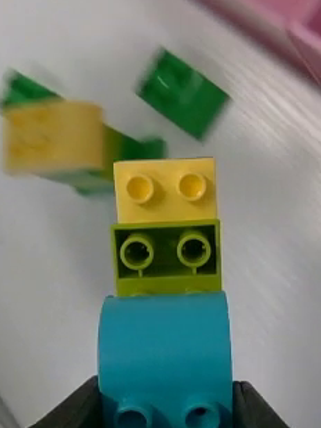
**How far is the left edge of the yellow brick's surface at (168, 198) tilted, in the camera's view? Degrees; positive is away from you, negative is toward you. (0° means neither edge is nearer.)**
1

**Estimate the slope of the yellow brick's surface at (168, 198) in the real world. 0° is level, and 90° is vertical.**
27 degrees.

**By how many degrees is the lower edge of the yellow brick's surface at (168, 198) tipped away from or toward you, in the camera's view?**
Toward me by 11 degrees.

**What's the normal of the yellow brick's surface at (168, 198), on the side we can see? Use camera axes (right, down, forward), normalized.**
x=-0.03, y=-0.16, z=-0.99

